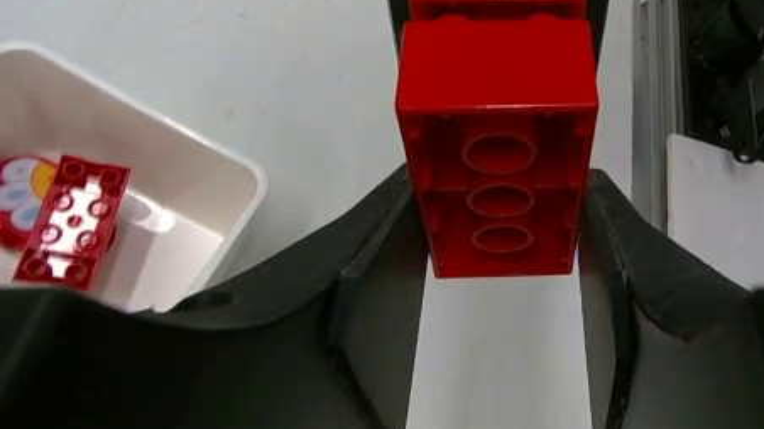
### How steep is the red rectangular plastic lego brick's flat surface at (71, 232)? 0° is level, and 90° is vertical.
8 deg.

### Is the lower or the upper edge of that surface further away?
Upper.

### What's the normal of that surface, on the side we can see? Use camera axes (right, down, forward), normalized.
[0.28, -0.23, -0.93]

